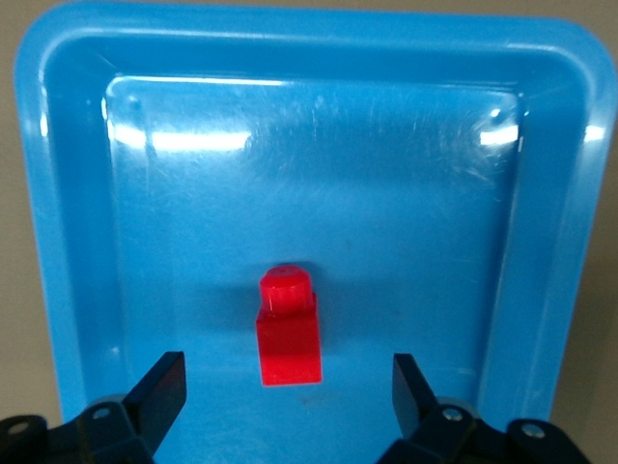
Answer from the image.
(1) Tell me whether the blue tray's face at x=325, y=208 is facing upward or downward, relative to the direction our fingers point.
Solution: Down
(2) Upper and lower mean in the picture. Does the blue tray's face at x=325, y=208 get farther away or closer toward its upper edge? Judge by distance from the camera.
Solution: Closer
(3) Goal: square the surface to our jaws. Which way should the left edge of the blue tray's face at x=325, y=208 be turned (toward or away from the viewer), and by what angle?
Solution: 0°
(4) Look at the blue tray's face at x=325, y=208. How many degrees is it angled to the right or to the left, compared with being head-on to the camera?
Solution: Right by 2°
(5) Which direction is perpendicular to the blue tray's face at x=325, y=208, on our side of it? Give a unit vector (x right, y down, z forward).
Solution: x=-0.01, y=0.24, z=-0.97
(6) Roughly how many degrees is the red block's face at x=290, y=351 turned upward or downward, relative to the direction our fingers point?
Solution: Down by 6°
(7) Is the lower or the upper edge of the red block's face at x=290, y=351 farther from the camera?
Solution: Lower
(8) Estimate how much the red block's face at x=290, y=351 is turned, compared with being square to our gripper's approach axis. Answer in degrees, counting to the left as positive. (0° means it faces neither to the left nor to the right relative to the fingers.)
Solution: 0
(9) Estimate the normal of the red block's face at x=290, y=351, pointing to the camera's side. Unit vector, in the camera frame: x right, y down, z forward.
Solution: x=0.00, y=0.18, z=-0.98
